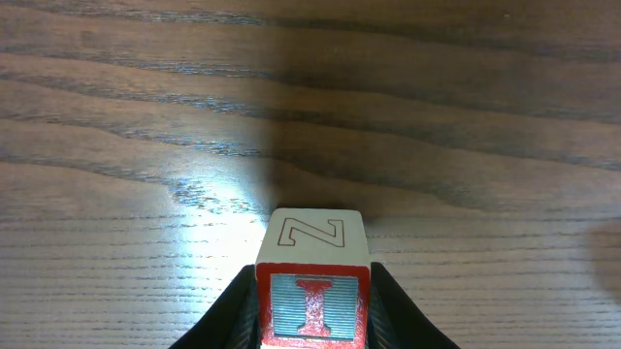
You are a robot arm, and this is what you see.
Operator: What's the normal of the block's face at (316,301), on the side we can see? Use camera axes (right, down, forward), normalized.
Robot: (-0.05, 0.20, -0.98)
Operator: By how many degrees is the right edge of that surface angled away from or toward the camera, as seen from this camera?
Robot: 2° toward
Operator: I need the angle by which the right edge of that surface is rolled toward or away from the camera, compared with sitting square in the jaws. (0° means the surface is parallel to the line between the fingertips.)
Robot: 3° toward
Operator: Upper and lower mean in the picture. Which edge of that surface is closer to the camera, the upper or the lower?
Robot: upper
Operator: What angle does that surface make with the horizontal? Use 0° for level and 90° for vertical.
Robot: 7°
